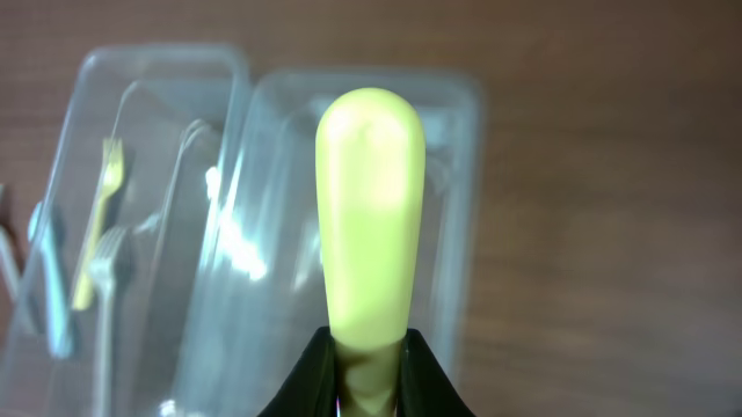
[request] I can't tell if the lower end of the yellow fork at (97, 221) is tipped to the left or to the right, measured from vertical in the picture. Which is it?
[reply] to the left
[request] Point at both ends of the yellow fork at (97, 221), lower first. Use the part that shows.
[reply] (73, 309) and (120, 139)
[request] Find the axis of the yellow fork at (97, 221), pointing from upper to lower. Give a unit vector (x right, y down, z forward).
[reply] (-0.18, 0.98, -0.13)
